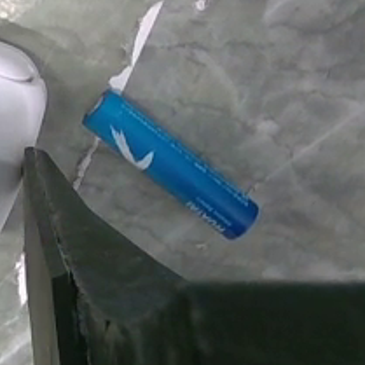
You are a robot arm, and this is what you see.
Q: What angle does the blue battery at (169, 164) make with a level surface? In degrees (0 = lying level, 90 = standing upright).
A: 1°
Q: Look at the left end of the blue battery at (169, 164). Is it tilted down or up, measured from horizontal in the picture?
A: Up
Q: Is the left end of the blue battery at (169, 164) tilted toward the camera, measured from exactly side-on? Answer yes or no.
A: Yes
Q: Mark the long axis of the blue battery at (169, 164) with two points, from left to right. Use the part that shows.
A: (93, 106) and (251, 225)
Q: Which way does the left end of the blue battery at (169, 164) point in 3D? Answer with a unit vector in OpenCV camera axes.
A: (-0.76, -0.58, -0.31)
